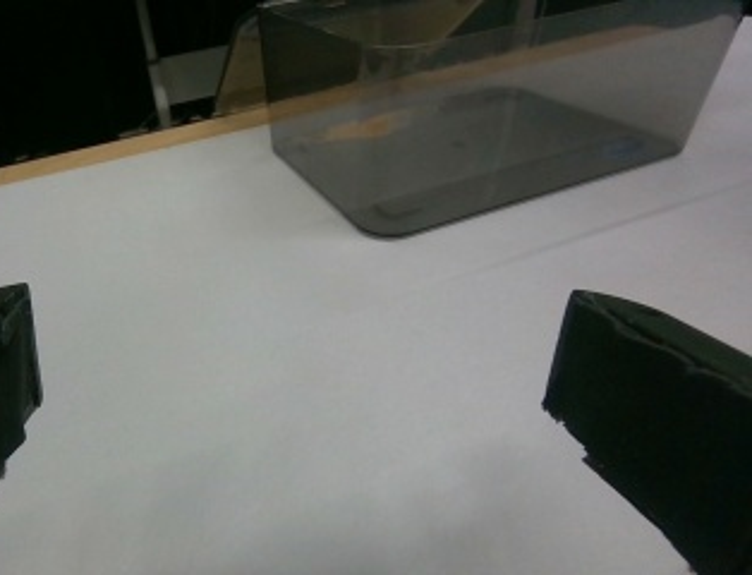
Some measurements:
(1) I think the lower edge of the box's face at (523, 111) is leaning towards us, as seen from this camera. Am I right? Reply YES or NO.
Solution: NO
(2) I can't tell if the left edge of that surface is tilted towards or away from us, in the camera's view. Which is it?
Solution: towards
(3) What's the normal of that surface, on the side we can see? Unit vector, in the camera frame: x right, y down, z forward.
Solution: x=0.50, y=0.54, z=-0.68
